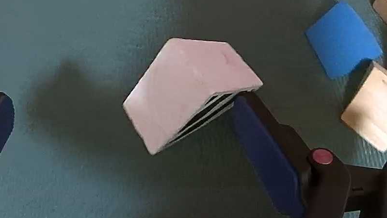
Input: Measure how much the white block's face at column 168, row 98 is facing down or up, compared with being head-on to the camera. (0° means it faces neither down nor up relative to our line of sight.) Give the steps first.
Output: Normal (right, down, forward): [-0.60, 0.07, -0.80]
Result: 2° down
